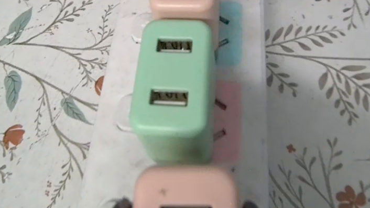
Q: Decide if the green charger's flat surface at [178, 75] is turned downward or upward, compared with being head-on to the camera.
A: upward
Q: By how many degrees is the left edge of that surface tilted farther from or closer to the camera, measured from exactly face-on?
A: farther from the camera by 8 deg
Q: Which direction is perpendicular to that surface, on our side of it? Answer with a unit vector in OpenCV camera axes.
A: x=-0.10, y=-0.33, z=-0.94
